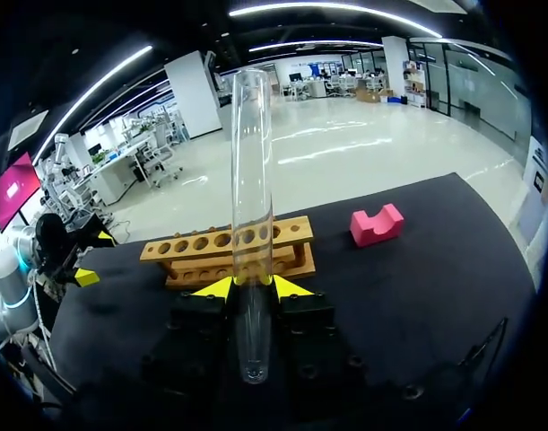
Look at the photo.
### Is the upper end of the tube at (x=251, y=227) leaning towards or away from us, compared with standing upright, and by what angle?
32 degrees away from us

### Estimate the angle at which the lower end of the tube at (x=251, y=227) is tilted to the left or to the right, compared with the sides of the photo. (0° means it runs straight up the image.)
0 degrees

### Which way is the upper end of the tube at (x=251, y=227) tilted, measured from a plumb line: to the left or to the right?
to the right

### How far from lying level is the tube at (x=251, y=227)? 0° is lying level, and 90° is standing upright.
52 degrees

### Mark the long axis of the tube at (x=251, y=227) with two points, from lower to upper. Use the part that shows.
(x=254, y=383) and (x=251, y=69)

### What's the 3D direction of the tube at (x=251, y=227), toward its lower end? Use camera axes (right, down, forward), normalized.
(0.00, 1.00, 0.07)

